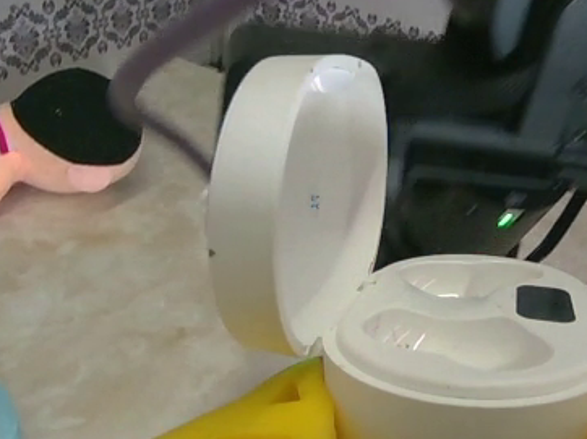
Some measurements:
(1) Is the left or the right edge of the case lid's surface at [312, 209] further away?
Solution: Right.
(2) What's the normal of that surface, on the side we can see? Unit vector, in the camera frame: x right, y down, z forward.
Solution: x=0.94, y=0.05, z=-0.34
